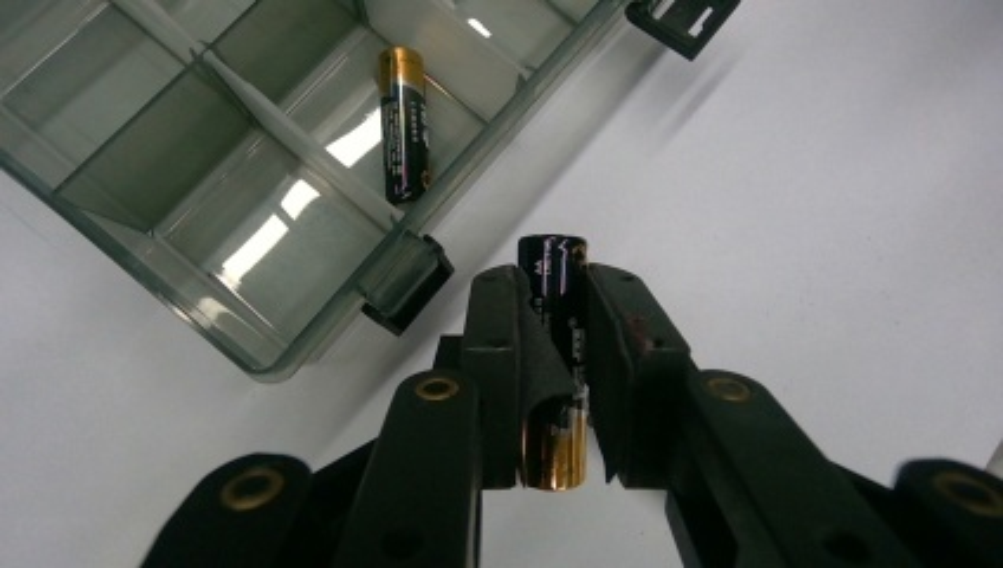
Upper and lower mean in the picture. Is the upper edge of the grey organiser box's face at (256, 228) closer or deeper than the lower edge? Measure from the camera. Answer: Deeper
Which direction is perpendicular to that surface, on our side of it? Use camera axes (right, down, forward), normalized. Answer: [0.10, -0.13, -0.99]
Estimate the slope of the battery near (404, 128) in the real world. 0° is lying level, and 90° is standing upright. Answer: 2 deg
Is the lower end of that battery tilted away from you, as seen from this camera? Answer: No
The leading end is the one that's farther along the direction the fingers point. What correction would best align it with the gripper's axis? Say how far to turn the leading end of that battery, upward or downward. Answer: Turn it 68 deg down
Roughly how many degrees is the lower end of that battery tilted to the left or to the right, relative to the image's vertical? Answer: 4 deg right
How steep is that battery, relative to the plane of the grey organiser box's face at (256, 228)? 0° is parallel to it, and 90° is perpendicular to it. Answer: 2 deg
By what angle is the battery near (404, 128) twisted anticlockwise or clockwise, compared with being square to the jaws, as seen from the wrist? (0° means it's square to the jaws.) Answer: 5 deg anticlockwise
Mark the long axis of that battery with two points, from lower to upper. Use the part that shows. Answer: (409, 202) and (399, 48)
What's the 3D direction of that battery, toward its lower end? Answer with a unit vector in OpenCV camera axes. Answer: [0.08, 0.99, -0.08]
